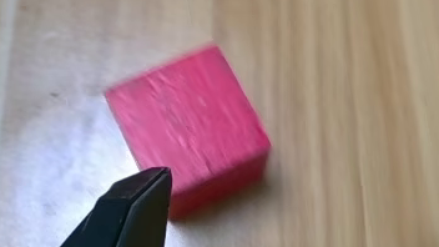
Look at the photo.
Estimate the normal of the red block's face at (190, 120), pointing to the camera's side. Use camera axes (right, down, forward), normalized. x=0.05, y=-0.35, z=-0.93
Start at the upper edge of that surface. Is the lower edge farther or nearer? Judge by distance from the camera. nearer
